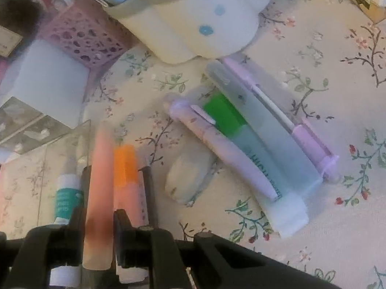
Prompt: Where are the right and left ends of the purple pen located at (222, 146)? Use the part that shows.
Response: (274, 200) and (166, 95)

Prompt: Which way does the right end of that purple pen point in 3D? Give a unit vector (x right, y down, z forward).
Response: (0.58, 0.58, -0.57)

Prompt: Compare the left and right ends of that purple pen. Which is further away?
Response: Left.

